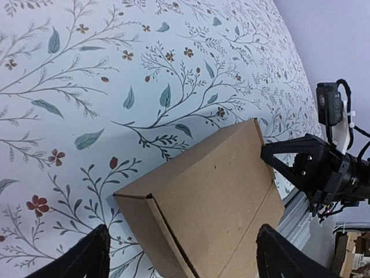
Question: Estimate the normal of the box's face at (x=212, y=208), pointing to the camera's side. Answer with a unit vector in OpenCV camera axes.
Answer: [0.68, -0.26, -0.68]

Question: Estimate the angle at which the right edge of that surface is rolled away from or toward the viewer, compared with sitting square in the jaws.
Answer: Away from the viewer by 43 degrees

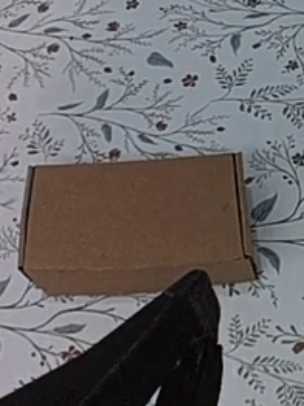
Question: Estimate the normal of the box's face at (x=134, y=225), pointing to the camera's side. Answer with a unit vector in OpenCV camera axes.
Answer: [-0.22, -0.45, -0.86]

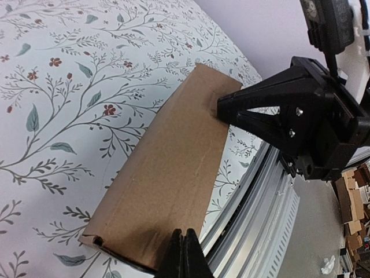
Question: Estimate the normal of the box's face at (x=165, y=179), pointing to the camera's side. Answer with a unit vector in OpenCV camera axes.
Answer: [0.48, -0.46, -0.74]

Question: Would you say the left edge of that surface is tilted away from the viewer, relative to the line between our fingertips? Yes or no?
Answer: No

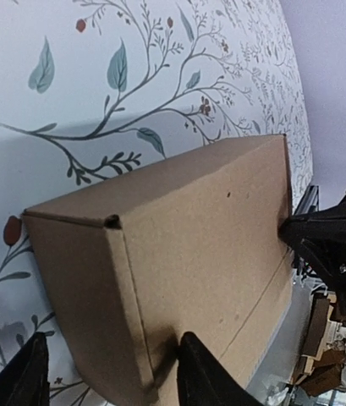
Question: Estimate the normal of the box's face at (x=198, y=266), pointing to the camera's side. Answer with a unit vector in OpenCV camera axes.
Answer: [0.81, 0.02, -0.59]

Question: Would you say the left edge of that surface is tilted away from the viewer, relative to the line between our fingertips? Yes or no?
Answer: No

